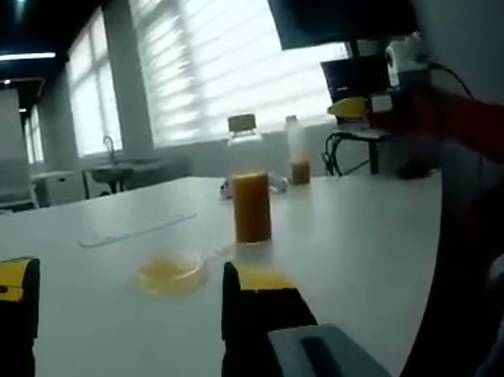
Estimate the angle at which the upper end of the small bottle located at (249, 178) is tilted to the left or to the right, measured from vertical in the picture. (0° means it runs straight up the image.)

6 deg to the left.

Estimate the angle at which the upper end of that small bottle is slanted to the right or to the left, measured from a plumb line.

0 deg.

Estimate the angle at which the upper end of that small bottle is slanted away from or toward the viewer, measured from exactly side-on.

6 deg toward the viewer.

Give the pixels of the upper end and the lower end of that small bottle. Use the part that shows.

(241, 114) and (254, 243)

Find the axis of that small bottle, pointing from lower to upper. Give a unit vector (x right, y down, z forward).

(-0.11, -0.98, -0.13)

